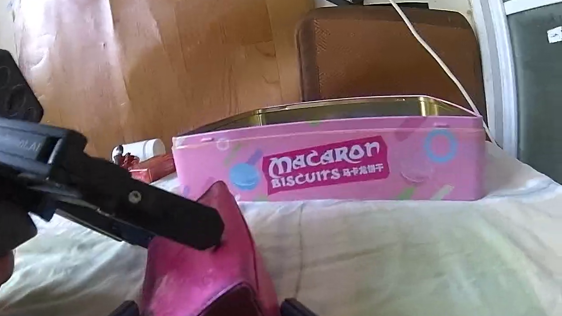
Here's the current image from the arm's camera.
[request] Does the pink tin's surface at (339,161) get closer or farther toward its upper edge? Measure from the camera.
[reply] closer
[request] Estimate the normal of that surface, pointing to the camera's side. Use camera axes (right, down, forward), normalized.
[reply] (-0.23, 0.25, -0.94)
